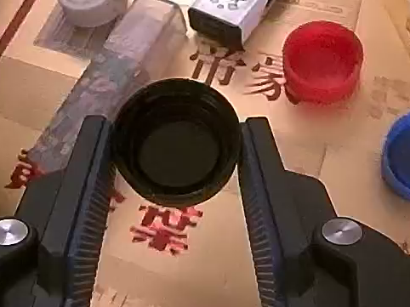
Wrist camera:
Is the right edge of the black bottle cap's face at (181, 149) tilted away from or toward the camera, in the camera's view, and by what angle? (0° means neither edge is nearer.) 6 deg toward
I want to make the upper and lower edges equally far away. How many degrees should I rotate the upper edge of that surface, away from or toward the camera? turn it 5 deg toward the camera
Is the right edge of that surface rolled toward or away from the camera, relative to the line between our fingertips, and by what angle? 6 deg toward
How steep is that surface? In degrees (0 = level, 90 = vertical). 22 deg
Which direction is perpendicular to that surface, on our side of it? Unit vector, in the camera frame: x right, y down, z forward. (-0.06, -0.08, -1.00)
